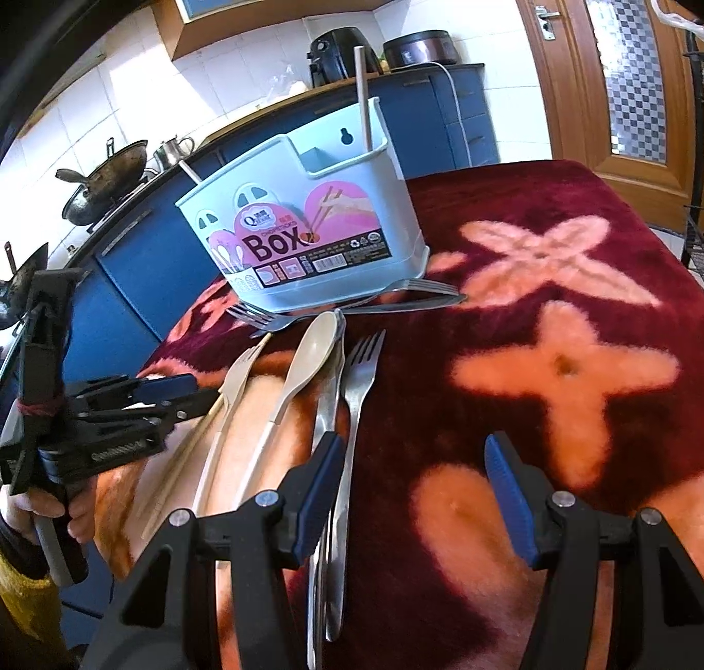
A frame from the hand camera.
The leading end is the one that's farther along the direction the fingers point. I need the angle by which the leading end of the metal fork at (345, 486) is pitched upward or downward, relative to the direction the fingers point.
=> 34 degrees upward
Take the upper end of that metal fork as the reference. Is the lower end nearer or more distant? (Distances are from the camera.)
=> Nearer
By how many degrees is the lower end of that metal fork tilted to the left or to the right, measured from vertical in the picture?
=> 6 degrees to the left
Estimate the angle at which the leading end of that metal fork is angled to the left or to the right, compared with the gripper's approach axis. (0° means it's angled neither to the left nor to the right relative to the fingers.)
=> 1 degree to the right
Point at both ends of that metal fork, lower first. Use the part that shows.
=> (332, 641) and (367, 327)
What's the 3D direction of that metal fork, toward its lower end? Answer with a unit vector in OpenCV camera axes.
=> [-0.15, 0.70, -0.70]
